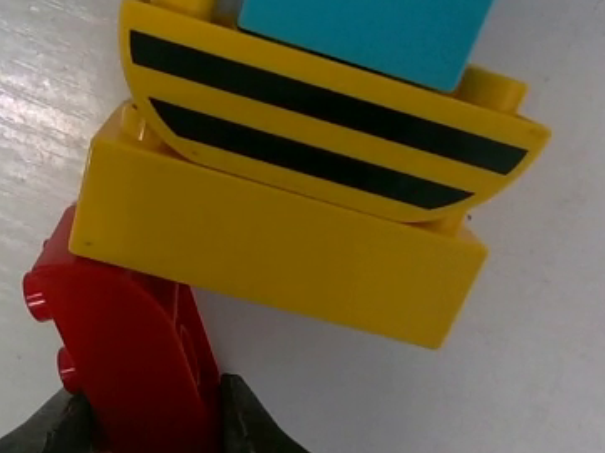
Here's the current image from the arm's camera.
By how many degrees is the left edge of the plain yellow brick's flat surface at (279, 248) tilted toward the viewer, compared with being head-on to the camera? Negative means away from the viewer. 6
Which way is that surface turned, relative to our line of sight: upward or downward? downward
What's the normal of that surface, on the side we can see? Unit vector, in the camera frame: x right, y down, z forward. x=0.13, y=0.34, z=-0.93
